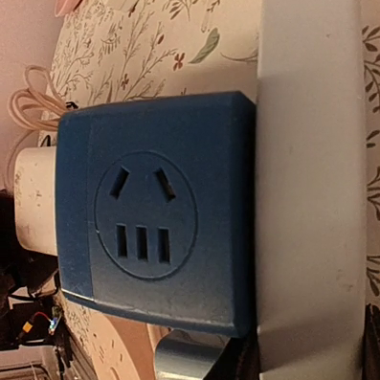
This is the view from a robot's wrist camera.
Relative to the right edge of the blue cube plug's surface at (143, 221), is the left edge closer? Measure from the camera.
no
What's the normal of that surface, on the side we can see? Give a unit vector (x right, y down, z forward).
(-0.44, -0.01, -0.90)
